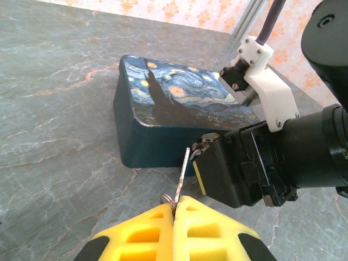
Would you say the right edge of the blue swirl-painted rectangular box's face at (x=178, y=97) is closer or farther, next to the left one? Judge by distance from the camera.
Farther
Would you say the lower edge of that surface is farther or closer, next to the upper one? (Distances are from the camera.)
Closer
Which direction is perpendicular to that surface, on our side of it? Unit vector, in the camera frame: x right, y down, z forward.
[0.36, -0.67, -0.65]
